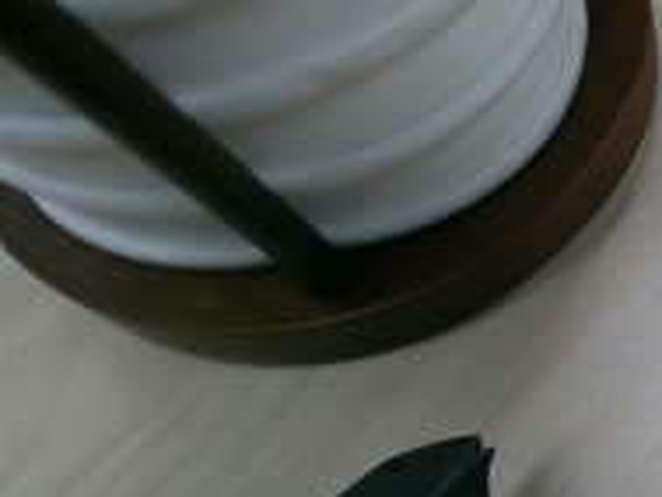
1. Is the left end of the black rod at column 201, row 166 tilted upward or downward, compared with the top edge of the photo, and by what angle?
40° upward
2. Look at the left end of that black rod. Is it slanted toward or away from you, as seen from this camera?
Toward me
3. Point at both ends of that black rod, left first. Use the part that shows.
column 0, row 2 and column 345, row 288
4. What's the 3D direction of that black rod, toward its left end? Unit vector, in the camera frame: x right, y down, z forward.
[-0.48, -0.47, -0.74]
